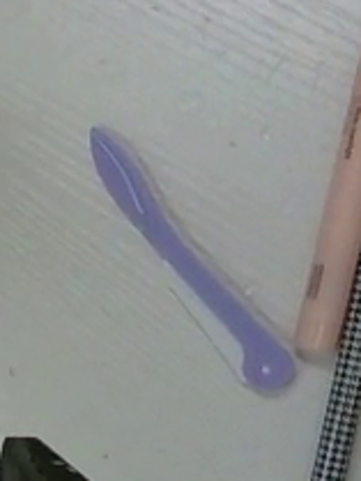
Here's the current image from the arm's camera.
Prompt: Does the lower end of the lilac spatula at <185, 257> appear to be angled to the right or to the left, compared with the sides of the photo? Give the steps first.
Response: Ends: lower <288, 386>; upper <85, 133>
Result: Right

